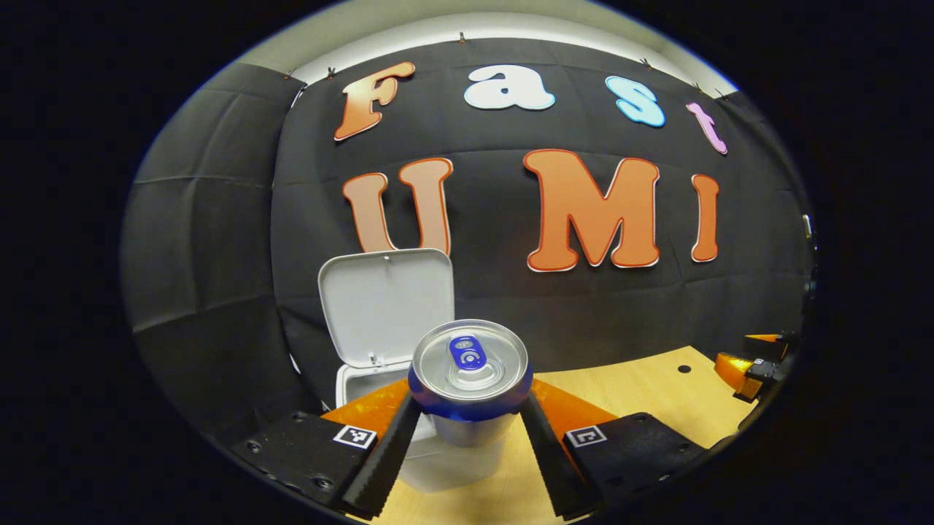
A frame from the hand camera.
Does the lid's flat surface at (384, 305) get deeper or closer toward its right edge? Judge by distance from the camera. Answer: Deeper
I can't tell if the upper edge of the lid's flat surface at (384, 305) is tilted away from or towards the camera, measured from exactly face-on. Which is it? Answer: Towards
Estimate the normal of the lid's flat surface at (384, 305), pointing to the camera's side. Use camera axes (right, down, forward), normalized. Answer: [0.51, 0.15, -0.85]
